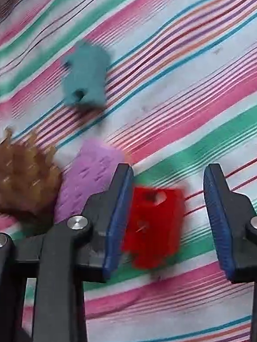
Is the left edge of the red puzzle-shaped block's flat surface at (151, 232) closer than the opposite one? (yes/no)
no
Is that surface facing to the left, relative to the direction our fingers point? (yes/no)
yes
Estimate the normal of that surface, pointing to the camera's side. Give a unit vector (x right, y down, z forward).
(-0.45, -0.05, -0.89)
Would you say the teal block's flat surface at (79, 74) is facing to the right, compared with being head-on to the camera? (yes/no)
no
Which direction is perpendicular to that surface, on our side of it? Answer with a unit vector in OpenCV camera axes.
(-0.46, -0.02, -0.89)
